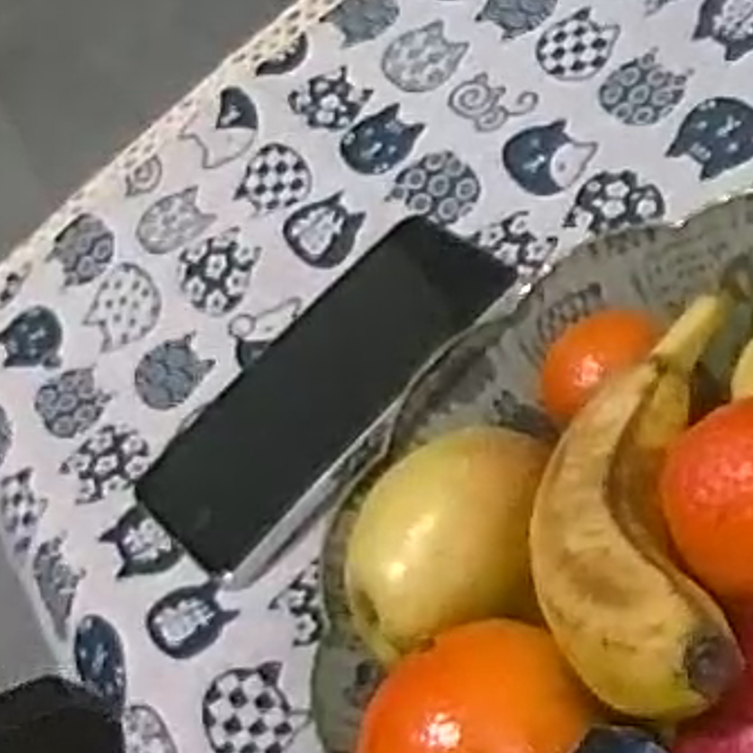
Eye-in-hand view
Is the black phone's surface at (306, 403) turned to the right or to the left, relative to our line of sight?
Left.
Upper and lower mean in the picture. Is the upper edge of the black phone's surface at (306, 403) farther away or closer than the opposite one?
Farther away.
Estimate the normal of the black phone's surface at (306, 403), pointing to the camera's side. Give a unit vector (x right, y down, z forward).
[-0.40, -0.64, -0.66]
